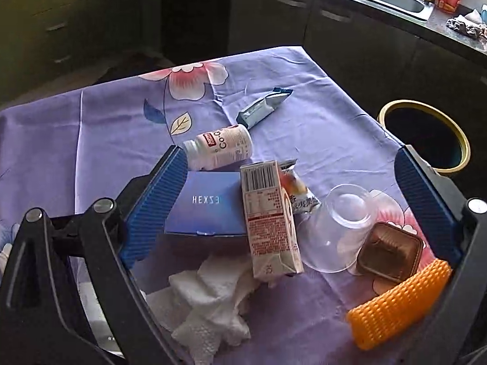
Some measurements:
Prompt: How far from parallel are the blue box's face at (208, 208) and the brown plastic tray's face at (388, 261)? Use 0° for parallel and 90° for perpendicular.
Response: 3 degrees.

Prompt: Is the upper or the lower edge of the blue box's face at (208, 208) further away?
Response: Upper.

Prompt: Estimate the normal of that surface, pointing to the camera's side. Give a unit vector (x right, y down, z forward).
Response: (0.04, -0.59, -0.80)

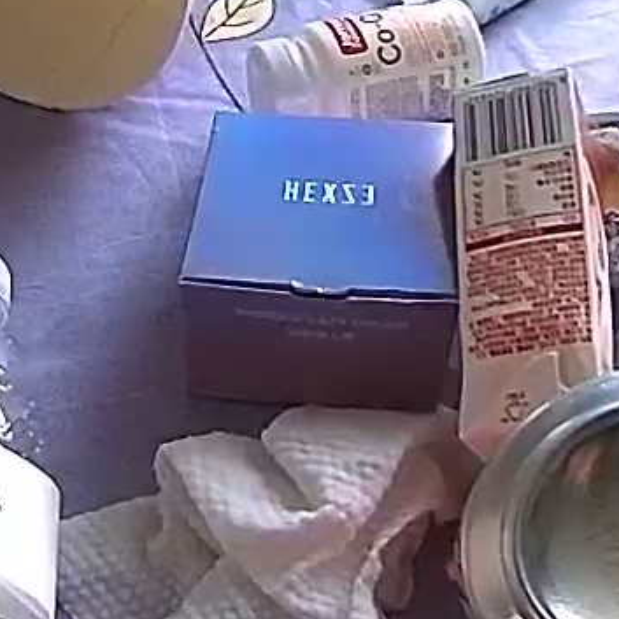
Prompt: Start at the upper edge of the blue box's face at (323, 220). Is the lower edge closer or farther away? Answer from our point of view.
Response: Closer.

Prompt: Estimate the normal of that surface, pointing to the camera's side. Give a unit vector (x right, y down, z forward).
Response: (0.04, -0.64, -0.76)

